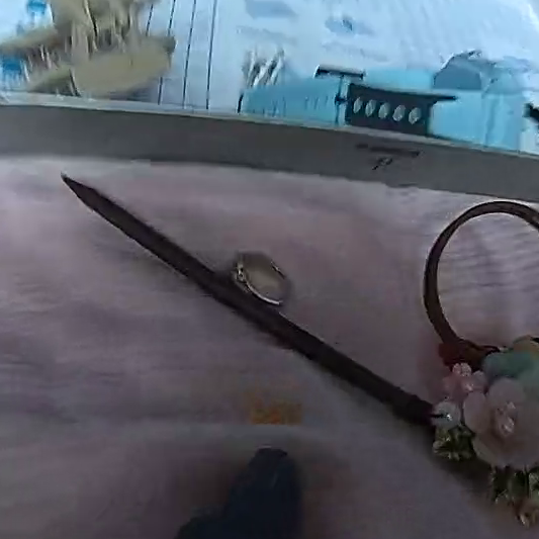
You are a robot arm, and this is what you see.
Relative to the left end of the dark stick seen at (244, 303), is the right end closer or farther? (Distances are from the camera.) Closer.
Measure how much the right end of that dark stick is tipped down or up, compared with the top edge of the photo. 33° down.
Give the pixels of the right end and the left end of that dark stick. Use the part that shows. (434, 422) and (62, 177)
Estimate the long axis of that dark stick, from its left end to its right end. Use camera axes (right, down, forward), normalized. (0.81, 0.51, -0.30)
